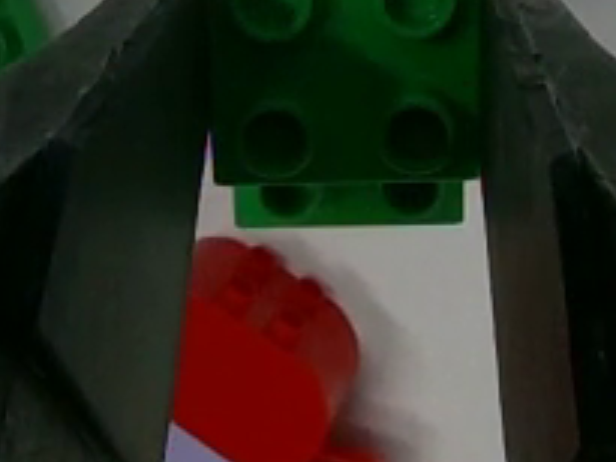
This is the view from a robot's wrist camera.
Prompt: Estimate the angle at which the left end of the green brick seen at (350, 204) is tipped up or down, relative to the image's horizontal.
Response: 2 degrees down.

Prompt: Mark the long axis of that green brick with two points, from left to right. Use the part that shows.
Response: (235, 208) and (464, 200)

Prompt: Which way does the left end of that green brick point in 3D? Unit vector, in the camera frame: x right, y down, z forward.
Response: x=-1.00, y=0.02, z=0.01

